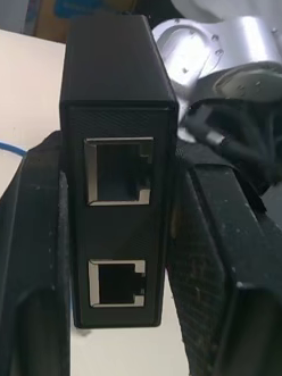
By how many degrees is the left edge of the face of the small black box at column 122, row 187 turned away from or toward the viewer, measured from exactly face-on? 0°
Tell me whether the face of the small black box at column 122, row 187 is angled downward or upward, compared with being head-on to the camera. down
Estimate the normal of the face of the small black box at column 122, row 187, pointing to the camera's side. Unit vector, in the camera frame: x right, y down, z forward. (0.04, 0.53, -0.84)
